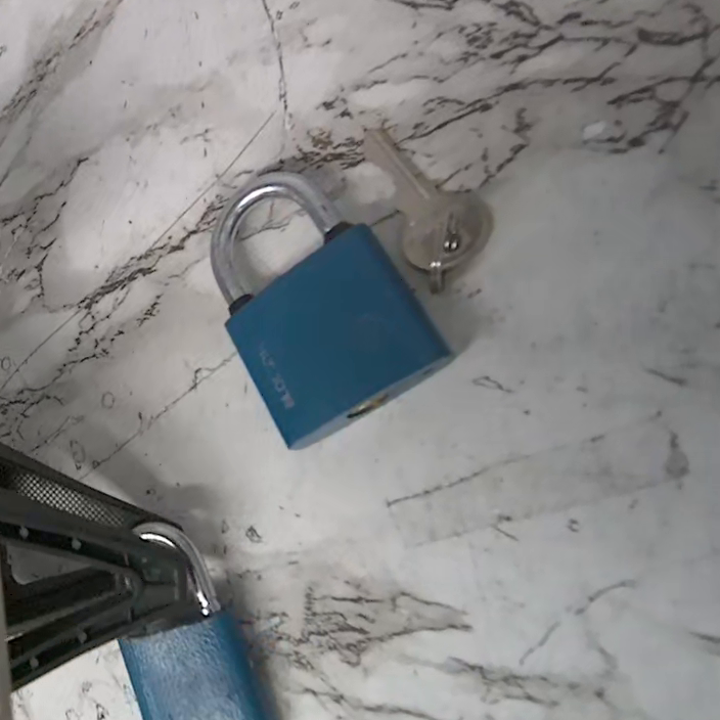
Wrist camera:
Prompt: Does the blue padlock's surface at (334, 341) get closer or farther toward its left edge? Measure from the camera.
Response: Farther

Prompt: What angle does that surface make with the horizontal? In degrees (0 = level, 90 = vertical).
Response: 1°

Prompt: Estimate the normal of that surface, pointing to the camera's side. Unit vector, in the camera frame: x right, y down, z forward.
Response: x=-0.31, y=-0.11, z=-0.95

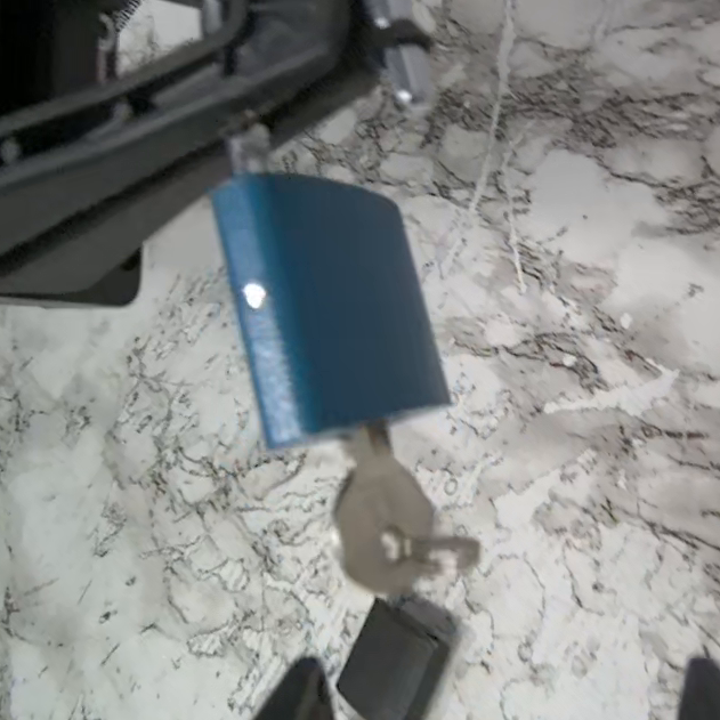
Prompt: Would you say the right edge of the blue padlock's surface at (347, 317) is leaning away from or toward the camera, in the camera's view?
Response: Away

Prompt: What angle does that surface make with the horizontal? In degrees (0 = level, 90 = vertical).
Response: 77°

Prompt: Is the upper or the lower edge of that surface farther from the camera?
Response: The upper edge

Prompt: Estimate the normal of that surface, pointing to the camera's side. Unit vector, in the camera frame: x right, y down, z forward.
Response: x=0.65, y=-0.25, z=-0.72

